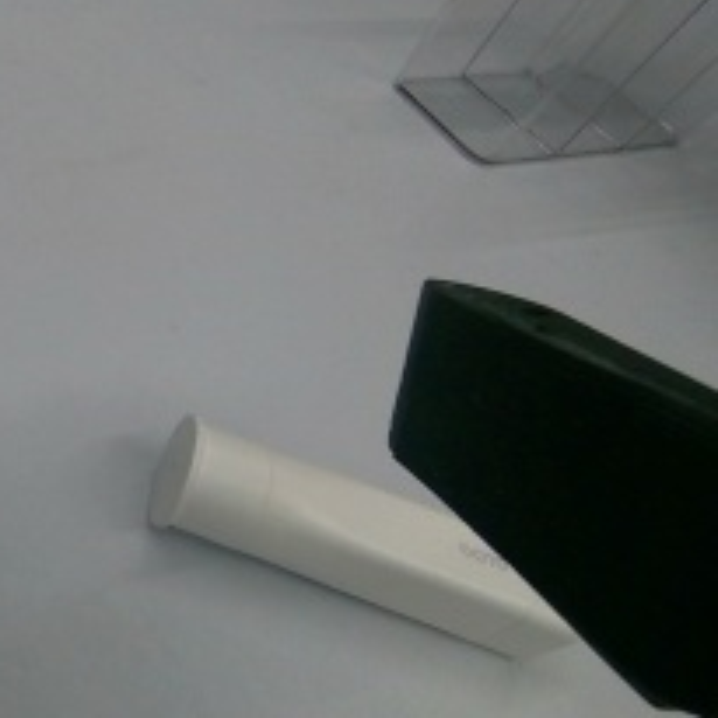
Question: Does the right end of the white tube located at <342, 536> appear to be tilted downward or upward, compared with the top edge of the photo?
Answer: down

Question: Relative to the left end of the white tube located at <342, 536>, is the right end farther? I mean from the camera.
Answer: yep

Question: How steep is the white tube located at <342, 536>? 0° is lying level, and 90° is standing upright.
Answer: 7 degrees

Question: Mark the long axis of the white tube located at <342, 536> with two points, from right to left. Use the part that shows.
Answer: <573, 635> and <162, 460>

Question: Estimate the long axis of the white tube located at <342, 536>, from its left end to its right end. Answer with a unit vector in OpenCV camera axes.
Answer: x=0.81, y=0.38, z=0.45

